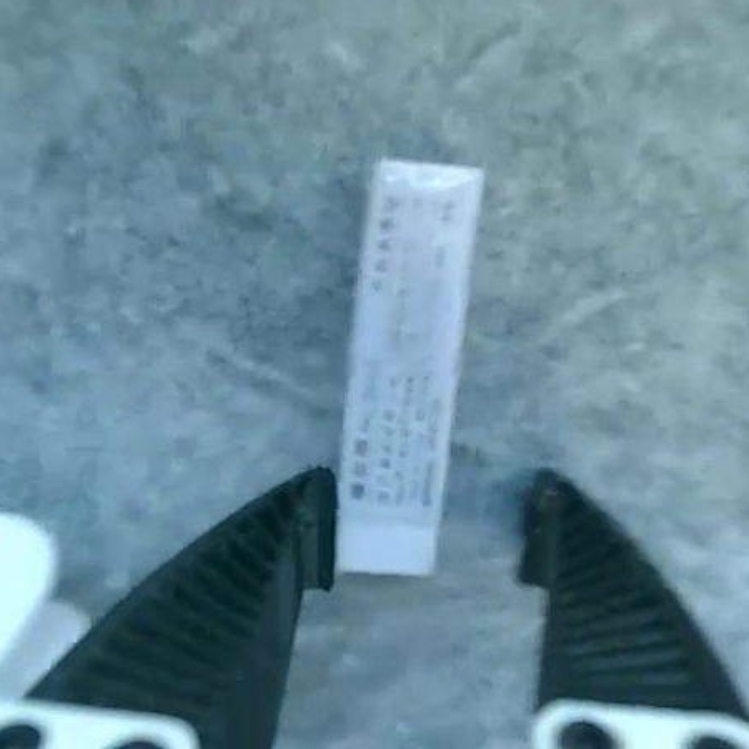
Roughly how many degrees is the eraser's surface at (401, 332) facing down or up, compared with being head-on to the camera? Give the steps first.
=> Normal (right, down, forward): [-0.10, 0.13, -0.99]
Result: 4° down
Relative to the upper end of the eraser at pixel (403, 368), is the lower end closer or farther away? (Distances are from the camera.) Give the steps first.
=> Ends: lower (380, 576); upper (425, 162)
Axis, upper to lower (right, down, forward): [-0.10, 0.98, 0.14]
Result: farther away
